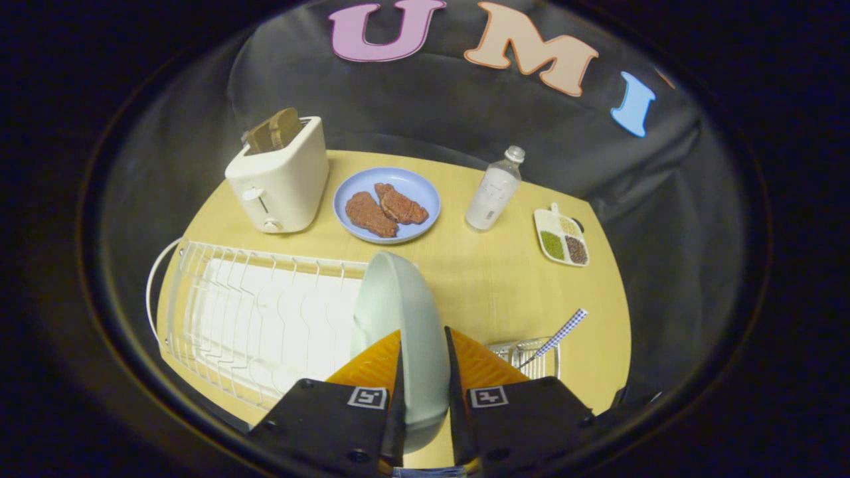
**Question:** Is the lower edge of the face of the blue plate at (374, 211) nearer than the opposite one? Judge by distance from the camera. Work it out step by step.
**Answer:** Normal (right, down, forward): (0.11, -0.58, -0.81)
Result: Yes

